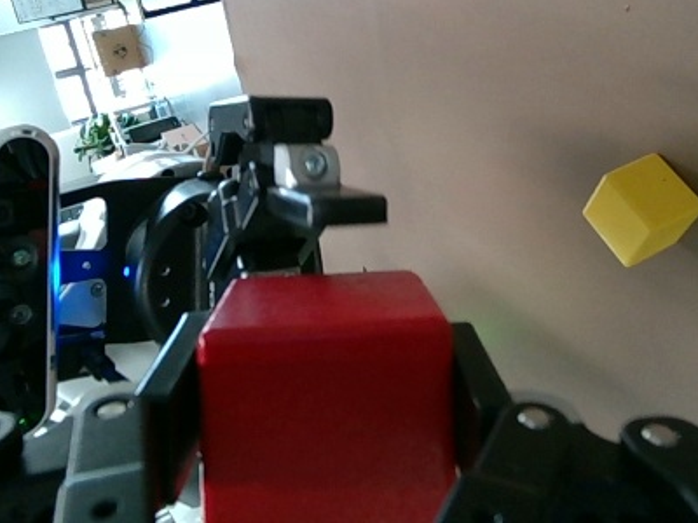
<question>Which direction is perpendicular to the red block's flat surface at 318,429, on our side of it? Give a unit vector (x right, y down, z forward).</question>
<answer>[0.00, 0.40, -0.92]</answer>
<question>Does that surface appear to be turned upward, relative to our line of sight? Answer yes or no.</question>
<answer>No.</answer>
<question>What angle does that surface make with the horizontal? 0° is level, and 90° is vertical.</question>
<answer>67°.</answer>
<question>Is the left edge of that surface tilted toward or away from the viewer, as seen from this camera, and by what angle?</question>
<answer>Away by 2°.</answer>
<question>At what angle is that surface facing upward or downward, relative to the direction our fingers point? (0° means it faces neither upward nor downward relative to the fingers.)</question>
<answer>Down by 4°.</answer>
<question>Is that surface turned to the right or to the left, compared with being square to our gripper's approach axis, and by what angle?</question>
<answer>Right by 2°.</answer>
